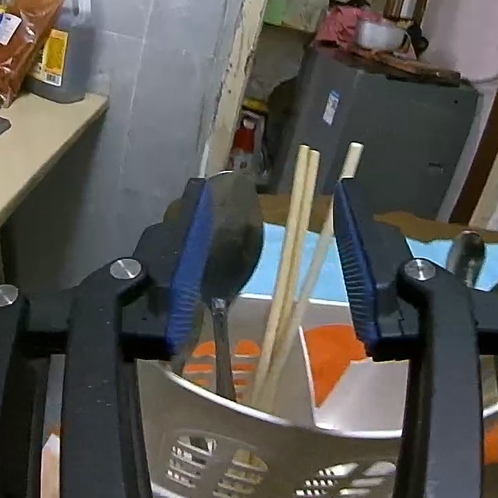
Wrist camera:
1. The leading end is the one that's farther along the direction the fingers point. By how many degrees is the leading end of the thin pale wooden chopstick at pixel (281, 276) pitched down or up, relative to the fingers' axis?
up by 49°
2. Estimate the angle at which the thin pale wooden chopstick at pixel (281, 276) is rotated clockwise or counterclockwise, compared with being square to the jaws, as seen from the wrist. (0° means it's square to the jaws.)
clockwise by 14°
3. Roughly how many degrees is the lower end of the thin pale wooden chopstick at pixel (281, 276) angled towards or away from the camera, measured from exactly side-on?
0°
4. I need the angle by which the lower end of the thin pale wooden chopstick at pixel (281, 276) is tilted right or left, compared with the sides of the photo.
left by 11°
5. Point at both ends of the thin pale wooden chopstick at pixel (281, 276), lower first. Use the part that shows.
(254, 405) and (305, 145)
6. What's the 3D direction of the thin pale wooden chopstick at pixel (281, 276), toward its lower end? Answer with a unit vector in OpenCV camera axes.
[-0.20, 0.98, -0.05]
